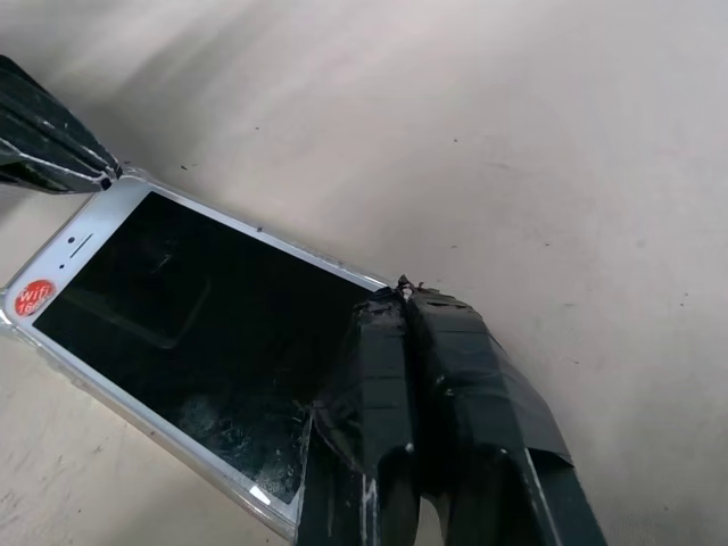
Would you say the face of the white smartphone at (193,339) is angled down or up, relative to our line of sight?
Up.
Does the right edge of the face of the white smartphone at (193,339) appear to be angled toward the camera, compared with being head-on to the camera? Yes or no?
Yes.
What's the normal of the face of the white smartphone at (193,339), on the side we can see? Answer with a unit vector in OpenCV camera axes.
[-0.15, -0.49, -0.86]
